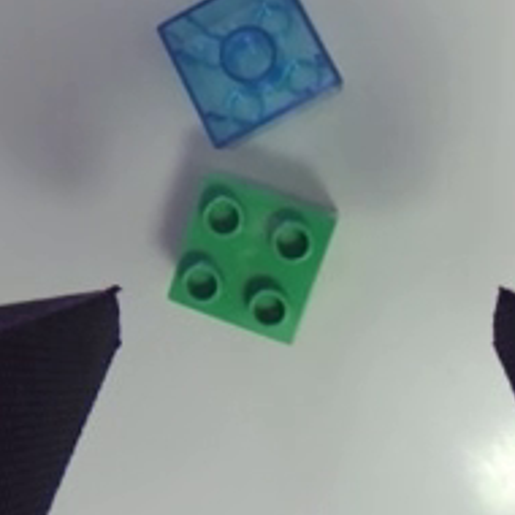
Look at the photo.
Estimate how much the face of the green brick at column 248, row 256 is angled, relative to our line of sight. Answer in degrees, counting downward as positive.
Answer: 11
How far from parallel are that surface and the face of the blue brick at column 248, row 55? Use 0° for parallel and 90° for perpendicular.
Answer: 4 deg
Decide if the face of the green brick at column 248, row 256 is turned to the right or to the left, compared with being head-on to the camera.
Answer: left
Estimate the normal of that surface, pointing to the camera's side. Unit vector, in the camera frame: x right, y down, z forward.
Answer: (-0.13, 0.19, -0.97)
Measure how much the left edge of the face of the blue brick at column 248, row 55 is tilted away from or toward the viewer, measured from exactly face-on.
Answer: away by 5 deg
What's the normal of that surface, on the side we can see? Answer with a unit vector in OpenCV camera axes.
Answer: (-0.07, 0.22, -0.97)
